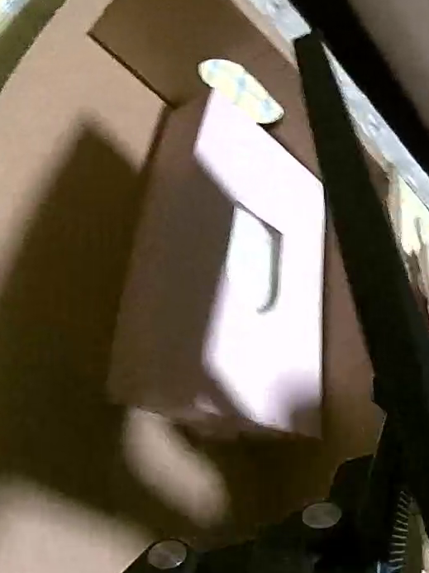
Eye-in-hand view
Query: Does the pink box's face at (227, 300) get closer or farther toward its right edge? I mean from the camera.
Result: farther
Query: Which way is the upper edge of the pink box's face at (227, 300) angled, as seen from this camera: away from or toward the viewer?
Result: away
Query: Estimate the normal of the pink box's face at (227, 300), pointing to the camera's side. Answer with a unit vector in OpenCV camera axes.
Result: [0.66, -0.26, -0.71]
